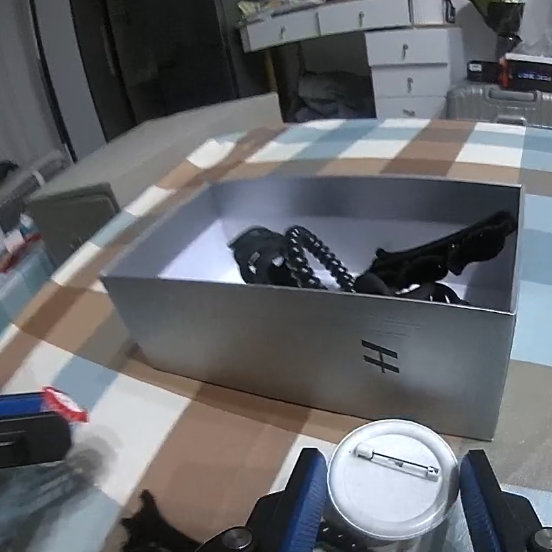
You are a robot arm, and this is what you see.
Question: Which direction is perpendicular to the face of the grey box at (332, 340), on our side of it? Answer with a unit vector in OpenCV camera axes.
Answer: x=-0.47, y=0.57, z=-0.67

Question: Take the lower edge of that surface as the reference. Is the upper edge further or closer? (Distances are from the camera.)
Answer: Closer.

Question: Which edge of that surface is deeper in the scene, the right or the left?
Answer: Left.

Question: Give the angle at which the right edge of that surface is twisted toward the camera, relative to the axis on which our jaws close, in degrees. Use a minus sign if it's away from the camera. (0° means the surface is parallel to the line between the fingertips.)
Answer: 16

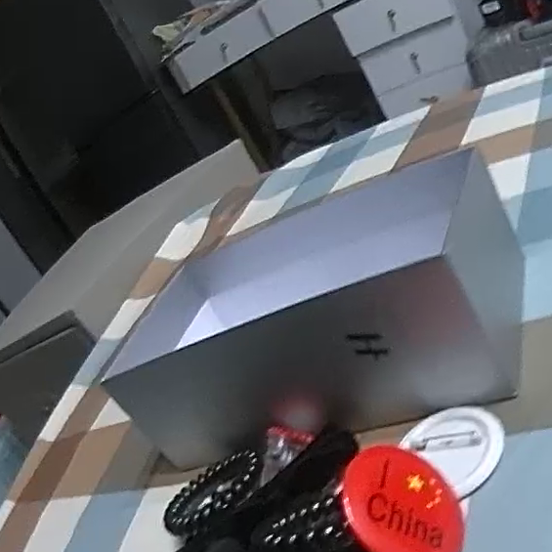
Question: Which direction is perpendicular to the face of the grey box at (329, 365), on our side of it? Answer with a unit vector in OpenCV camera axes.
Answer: x=-0.36, y=0.55, z=-0.75

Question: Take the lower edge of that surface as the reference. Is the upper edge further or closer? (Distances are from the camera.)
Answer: Closer.

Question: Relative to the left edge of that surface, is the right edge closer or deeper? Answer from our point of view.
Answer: Closer.

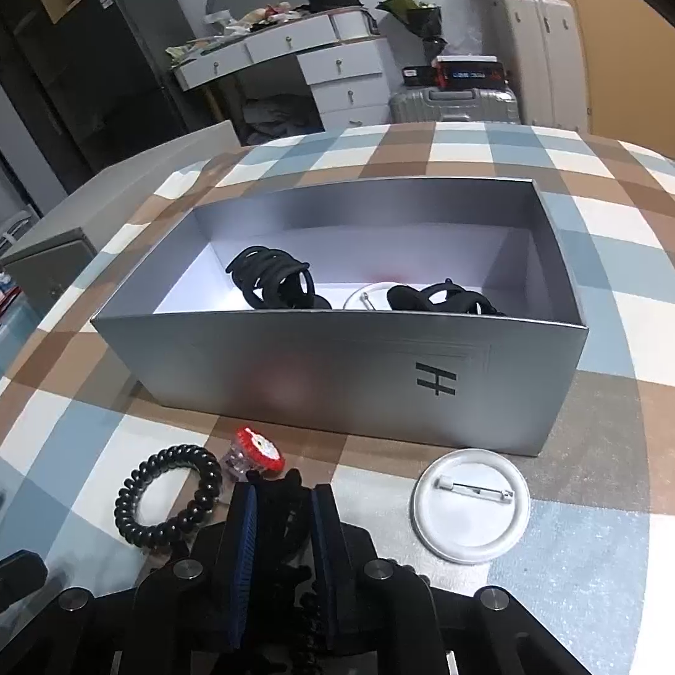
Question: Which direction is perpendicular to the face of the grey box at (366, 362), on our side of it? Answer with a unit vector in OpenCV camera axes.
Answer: x=-0.26, y=0.70, z=-0.67

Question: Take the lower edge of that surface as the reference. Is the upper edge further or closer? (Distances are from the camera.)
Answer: Closer.

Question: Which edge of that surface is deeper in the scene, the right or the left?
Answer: Left.

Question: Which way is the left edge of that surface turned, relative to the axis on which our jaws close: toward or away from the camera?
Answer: Away.

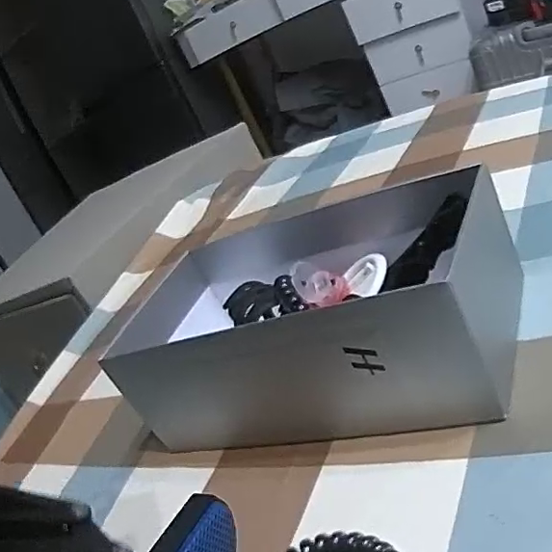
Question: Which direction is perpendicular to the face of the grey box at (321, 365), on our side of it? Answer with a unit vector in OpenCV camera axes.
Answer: x=-0.39, y=0.55, z=-0.74

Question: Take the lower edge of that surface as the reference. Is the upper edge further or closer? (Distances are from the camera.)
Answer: Closer.

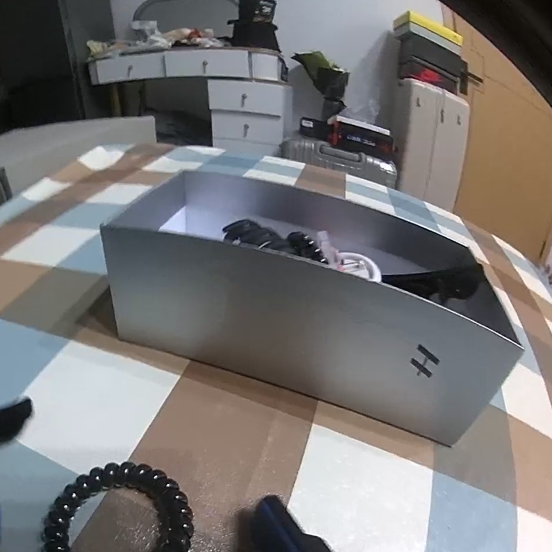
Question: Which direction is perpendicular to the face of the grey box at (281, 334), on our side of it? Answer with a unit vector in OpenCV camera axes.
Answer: x=-0.18, y=0.46, z=-0.87

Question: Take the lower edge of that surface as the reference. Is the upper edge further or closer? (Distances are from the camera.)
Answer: Closer.

